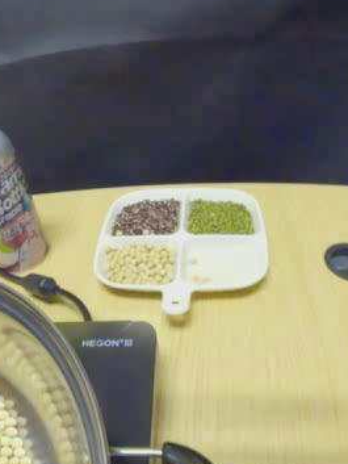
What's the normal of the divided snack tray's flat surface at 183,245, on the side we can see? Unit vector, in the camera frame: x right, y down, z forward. [-0.11, -0.78, -0.62]
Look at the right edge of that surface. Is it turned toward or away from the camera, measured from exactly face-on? toward
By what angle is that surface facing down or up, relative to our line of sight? 49 degrees up
